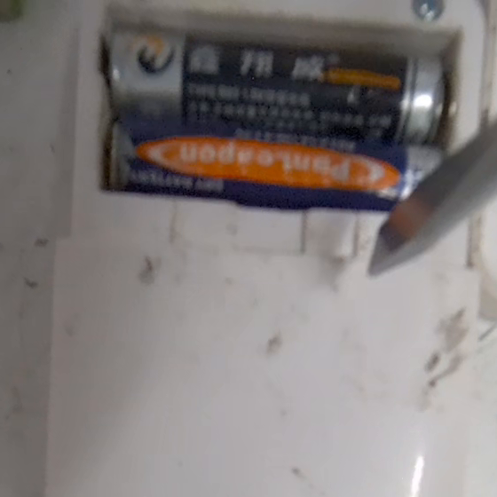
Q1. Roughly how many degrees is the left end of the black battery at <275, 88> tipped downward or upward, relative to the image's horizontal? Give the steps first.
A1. Ends: left <107, 69>; right <444, 108>
Result: 6° up.

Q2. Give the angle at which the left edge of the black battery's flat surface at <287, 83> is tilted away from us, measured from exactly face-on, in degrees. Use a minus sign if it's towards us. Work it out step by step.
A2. Normal (right, down, forward): (0.01, -0.28, -0.96)
Result: -4

